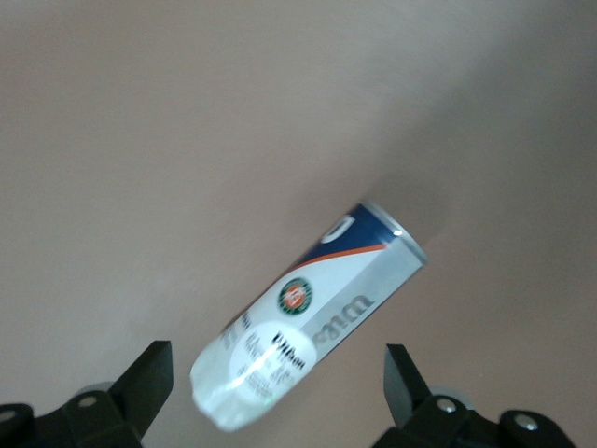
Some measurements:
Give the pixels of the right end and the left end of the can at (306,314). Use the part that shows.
(397,223) and (204,414)

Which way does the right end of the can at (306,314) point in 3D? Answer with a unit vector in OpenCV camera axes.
[0.70, -0.71, -0.05]

